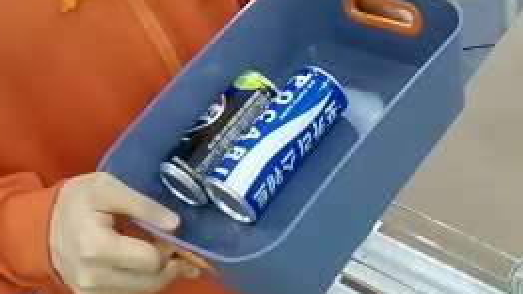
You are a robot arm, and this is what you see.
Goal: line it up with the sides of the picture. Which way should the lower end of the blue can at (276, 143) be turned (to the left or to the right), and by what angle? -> Turn it to the right by 38 degrees.
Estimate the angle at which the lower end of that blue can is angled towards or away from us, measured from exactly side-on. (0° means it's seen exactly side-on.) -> Towards us by 24 degrees.
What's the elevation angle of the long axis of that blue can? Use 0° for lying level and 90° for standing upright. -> 1 degree.
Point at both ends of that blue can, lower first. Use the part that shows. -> (224, 212) and (331, 76)
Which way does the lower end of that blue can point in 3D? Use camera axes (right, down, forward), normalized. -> x=-0.57, y=0.73, z=-0.38
